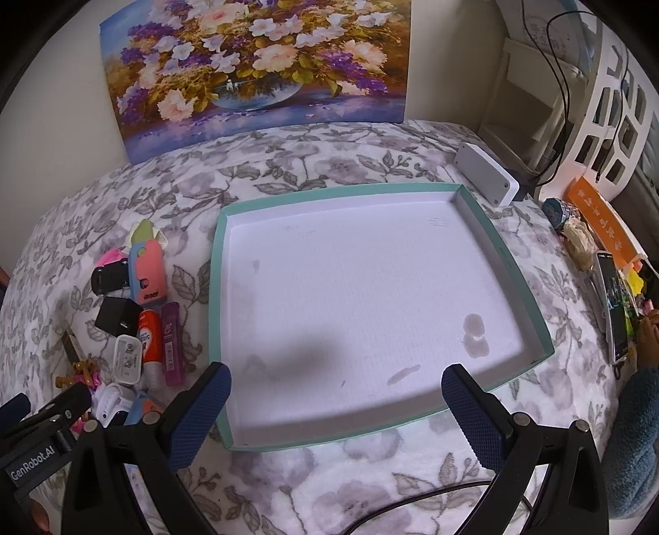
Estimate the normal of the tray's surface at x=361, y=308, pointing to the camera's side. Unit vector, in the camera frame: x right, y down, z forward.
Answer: (0.00, -0.56, -0.83)
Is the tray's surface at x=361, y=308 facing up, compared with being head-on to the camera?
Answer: Yes
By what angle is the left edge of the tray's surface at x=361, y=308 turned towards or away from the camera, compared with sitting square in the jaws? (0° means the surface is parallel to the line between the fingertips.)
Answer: 1° towards
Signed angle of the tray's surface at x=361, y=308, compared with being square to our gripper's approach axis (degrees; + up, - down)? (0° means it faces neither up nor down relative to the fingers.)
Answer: 44
